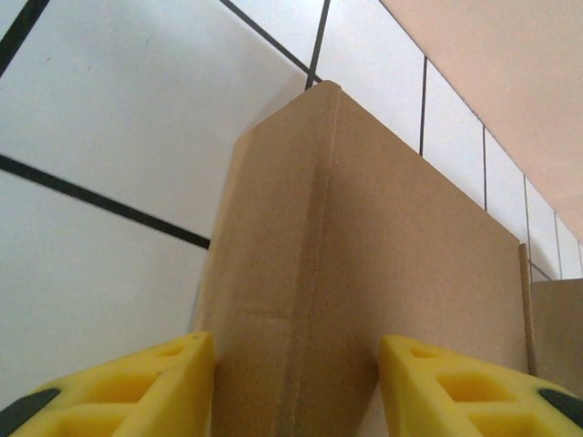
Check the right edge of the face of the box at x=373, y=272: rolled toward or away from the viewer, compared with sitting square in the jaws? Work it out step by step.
Normal (right, down, forward): x=0.66, y=-0.18, z=-0.73
Line between the fingertips: x=1.00, y=0.00, z=0.00
Result: Away from the viewer.
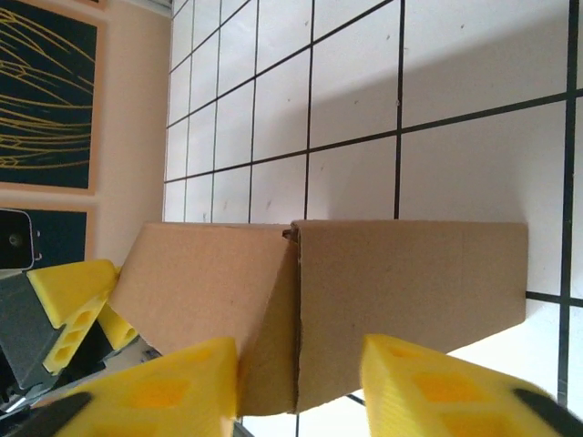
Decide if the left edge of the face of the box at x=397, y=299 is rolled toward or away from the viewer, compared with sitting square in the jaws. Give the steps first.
Normal (right, down, forward): x=0.62, y=-0.03, z=-0.79
Line between the fingertips: x=1.00, y=-0.02, z=-0.01
Result: Toward the viewer.
